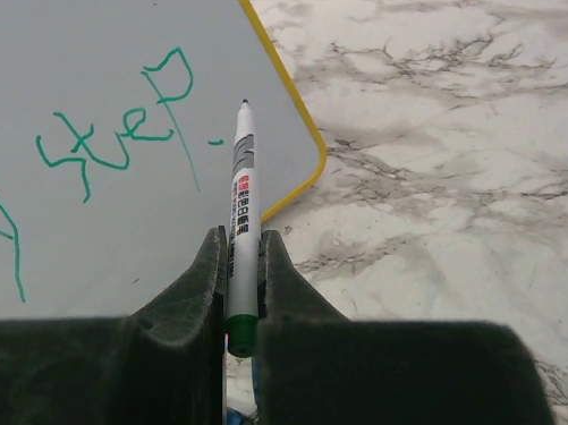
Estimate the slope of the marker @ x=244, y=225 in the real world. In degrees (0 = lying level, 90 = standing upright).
24°.
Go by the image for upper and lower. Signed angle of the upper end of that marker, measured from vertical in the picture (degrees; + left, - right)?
0
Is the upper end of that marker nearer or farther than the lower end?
Farther.
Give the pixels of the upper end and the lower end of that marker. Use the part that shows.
x=245, y=100 and x=243, y=357
